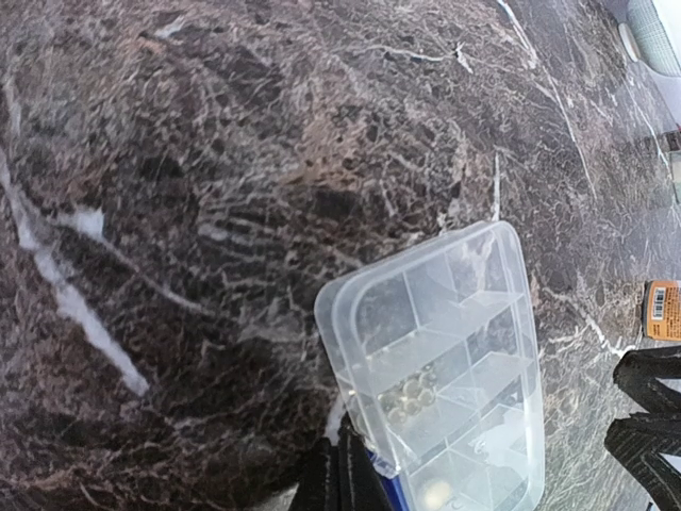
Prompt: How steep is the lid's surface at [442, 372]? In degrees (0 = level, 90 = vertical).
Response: 0°

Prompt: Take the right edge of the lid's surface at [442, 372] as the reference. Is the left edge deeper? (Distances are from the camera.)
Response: No

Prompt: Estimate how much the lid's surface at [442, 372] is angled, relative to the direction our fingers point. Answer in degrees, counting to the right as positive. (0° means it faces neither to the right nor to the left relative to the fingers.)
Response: 30

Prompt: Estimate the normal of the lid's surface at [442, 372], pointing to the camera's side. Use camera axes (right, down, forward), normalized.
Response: (0.48, -0.03, -0.88)

